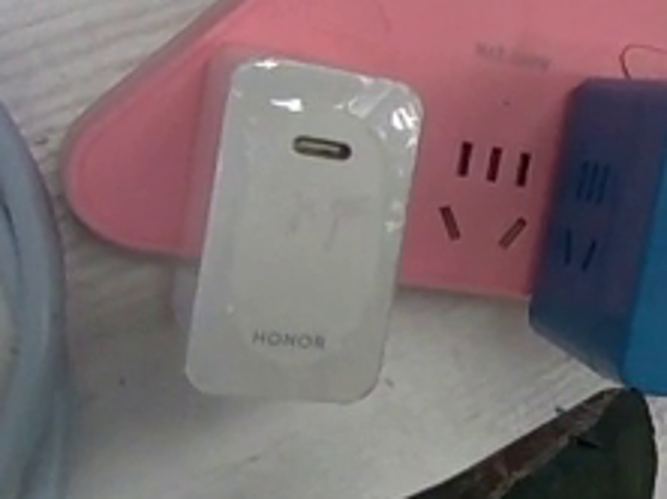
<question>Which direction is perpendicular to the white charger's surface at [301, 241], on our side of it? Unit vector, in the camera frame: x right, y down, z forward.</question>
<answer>[0.08, 0.15, -0.99]</answer>
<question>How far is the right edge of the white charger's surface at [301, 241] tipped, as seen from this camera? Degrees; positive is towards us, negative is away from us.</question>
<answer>-3</answer>
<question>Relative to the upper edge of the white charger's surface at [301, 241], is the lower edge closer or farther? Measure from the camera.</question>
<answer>farther</answer>
